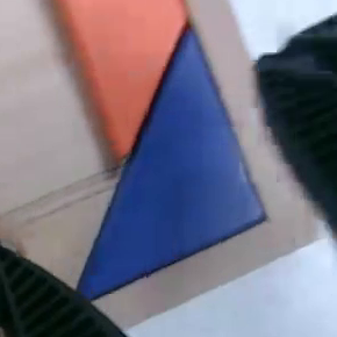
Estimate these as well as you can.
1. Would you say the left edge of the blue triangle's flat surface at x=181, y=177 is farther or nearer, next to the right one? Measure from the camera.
Nearer
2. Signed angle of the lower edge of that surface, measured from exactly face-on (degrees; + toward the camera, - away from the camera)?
0
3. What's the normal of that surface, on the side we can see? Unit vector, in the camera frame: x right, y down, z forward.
(0.29, -0.01, -0.96)
